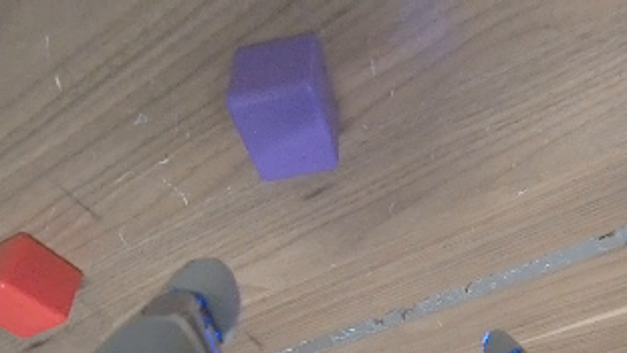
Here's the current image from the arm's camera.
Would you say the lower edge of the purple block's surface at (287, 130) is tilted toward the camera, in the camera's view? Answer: No.
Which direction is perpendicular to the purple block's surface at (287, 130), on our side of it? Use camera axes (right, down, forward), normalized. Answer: [-0.04, 0.60, -0.80]
